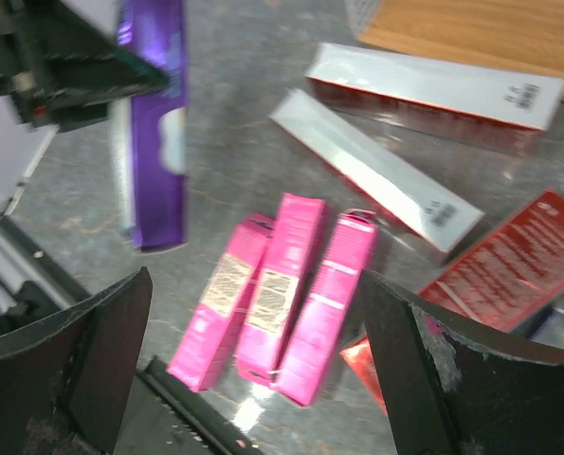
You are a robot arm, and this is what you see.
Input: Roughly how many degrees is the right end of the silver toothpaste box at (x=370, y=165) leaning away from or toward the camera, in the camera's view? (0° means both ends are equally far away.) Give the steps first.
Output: Ends: right (x=464, y=236); left (x=281, y=99)
Axis, left to right (right, down, forward): x=0.65, y=0.64, z=-0.41
Result: 22 degrees toward the camera
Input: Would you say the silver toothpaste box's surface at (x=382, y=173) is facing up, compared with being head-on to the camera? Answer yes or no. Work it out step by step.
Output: Normal (right, down, forward): x=-0.33, y=-0.24, z=-0.91
Result: yes
